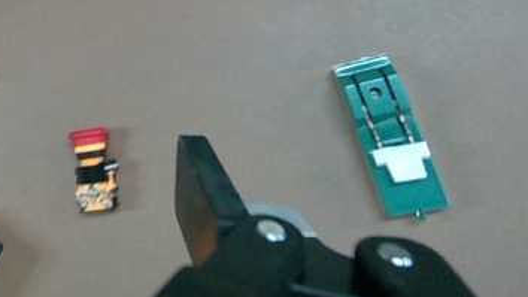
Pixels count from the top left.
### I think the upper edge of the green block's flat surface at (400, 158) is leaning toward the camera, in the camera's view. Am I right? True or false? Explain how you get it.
Normal (right, down, forward): [-0.07, 0.16, -0.98]
Result: true

